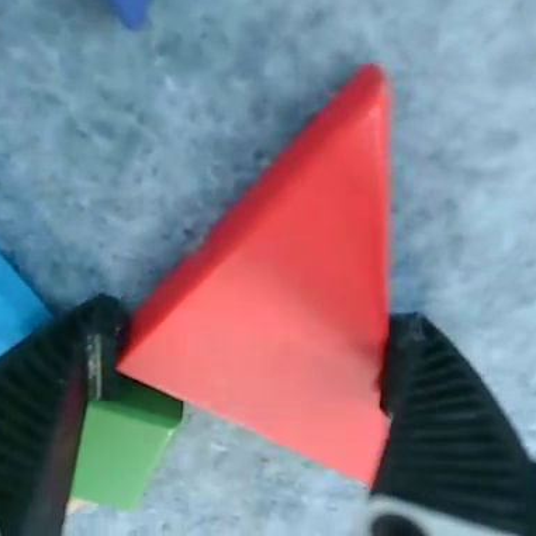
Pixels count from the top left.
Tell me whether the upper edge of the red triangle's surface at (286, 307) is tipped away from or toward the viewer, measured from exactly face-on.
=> Toward.
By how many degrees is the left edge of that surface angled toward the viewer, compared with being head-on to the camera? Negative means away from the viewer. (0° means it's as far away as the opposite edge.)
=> 7
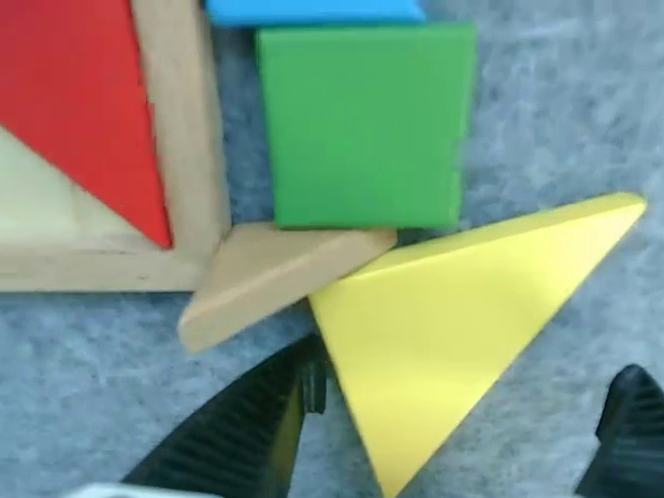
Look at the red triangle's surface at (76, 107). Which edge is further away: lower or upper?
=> Lower.
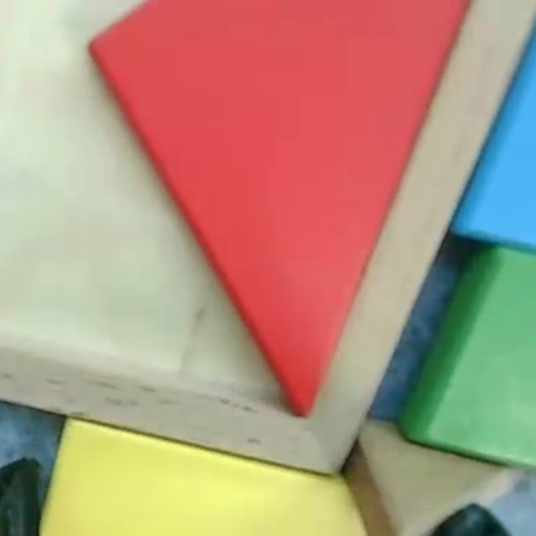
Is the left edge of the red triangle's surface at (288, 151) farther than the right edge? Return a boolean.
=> False
